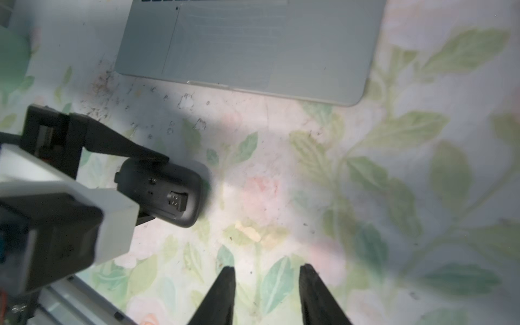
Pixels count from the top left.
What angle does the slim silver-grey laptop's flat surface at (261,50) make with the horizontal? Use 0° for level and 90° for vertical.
1°.
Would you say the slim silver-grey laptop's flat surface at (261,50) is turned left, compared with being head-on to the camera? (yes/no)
Yes.
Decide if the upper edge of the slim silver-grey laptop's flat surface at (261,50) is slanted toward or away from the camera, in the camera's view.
Away from the camera.
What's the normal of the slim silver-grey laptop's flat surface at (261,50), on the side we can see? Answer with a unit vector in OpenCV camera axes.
(-0.31, -0.10, -0.95)
